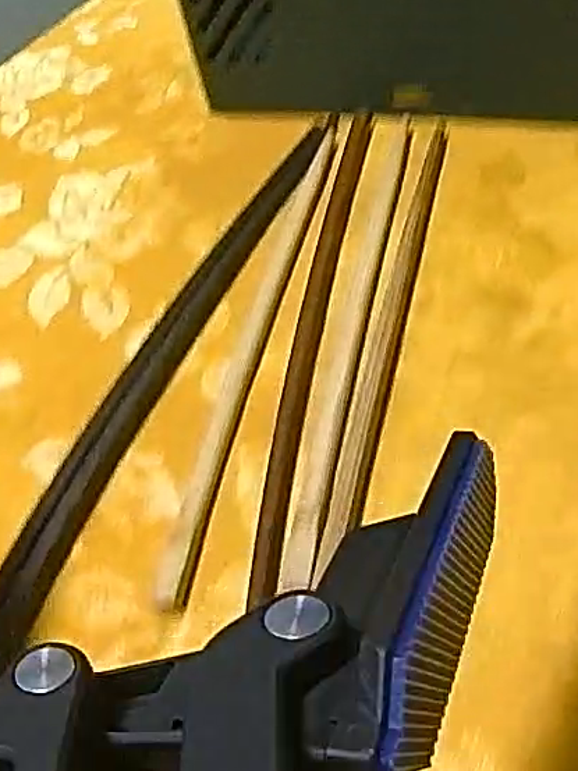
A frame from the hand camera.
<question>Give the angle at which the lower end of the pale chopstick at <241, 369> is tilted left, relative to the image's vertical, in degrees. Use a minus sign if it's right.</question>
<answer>19</answer>
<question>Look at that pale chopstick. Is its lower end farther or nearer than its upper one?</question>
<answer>Nearer</answer>
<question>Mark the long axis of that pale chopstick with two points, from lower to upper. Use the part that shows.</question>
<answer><168, 613> and <334, 131></answer>
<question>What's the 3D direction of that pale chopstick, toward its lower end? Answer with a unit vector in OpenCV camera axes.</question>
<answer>[-0.23, 0.74, -0.64]</answer>
